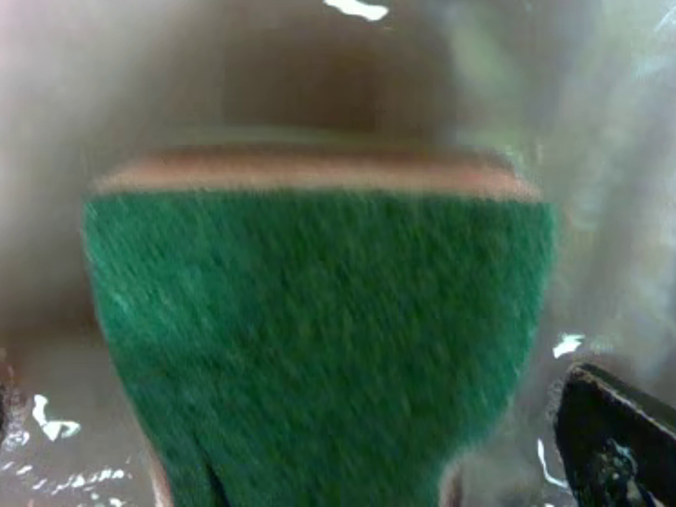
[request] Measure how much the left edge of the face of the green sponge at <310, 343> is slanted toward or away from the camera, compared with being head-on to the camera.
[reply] Toward the camera by 1 degree
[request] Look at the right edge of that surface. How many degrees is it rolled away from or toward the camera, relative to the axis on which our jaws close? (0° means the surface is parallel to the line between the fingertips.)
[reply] Toward the camera by 2 degrees
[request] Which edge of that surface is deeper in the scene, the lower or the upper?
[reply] The lower edge
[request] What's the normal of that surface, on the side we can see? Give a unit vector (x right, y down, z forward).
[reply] x=0.06, y=0.35, z=-0.94
